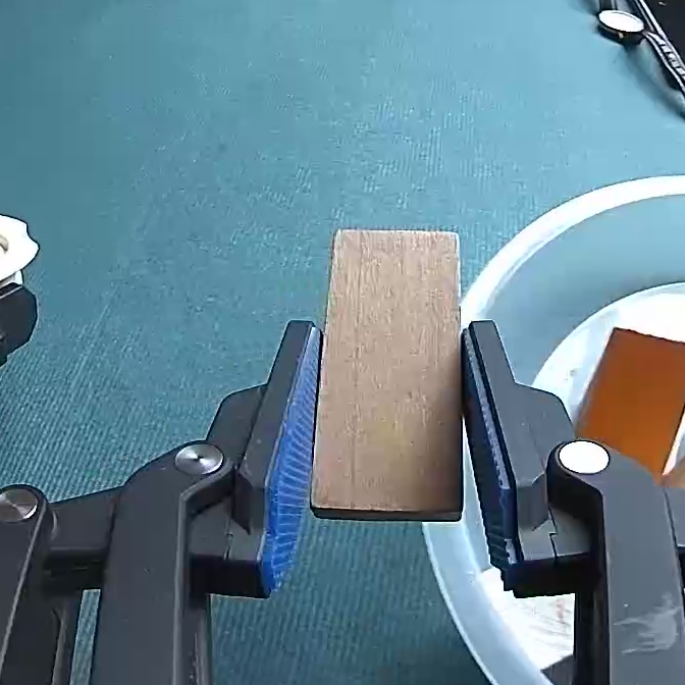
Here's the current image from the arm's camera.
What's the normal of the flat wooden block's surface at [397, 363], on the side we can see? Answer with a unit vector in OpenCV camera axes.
[-0.06, -0.47, -0.88]
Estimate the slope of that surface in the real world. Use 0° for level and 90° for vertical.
5 degrees
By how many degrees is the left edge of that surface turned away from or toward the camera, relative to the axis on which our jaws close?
1 degree toward the camera
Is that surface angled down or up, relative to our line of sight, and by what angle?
26 degrees up
